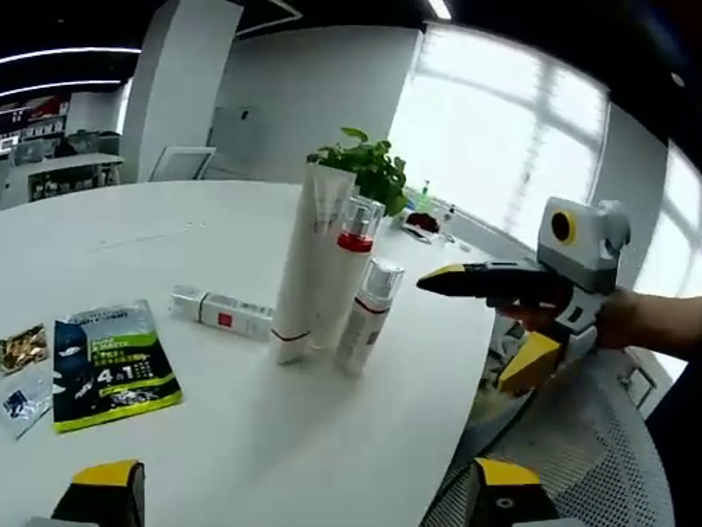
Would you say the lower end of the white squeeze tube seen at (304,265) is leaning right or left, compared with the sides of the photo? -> left
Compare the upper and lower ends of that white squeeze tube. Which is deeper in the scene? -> the lower end
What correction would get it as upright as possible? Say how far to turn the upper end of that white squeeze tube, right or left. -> turn it 2 deg right
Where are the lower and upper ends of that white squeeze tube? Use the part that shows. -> (282,364) and (326,166)
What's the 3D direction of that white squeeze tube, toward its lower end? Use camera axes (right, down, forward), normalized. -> [-0.28, 0.90, 0.33]
